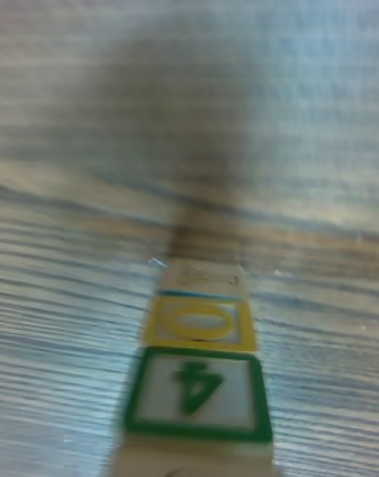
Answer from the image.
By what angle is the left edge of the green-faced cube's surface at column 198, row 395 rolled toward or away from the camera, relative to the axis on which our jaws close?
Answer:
3 degrees toward the camera
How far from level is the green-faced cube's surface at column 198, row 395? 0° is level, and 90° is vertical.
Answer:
88 degrees
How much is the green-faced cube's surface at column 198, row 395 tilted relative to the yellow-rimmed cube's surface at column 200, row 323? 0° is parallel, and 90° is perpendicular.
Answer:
1 degree
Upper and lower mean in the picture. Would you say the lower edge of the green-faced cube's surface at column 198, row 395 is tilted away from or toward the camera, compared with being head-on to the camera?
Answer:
Toward the camera
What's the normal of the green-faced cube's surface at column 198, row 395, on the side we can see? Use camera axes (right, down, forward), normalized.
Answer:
[0.06, -0.94, -0.33]
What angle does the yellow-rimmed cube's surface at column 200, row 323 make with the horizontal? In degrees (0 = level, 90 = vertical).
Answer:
88 degrees
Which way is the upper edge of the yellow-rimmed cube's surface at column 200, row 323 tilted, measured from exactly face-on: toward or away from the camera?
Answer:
Away from the camera
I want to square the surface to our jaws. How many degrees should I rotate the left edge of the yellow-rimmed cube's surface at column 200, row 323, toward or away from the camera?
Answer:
Turn it 3 degrees away from the camera
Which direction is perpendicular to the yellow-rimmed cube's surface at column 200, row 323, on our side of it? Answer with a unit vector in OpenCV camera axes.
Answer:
[0.06, -0.95, -0.32]
